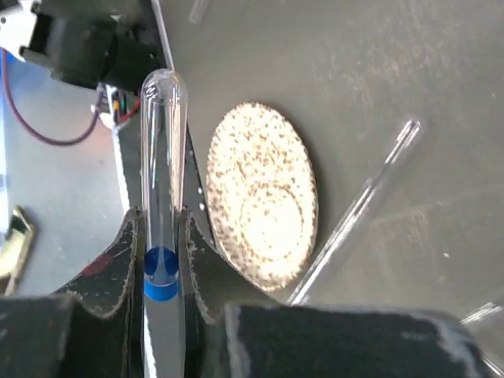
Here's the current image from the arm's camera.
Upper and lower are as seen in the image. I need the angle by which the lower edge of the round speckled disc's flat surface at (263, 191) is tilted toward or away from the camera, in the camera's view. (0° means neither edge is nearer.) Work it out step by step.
Normal (right, down, forward): x=-0.57, y=-0.06, z=-0.82
Result: toward by 4 degrees
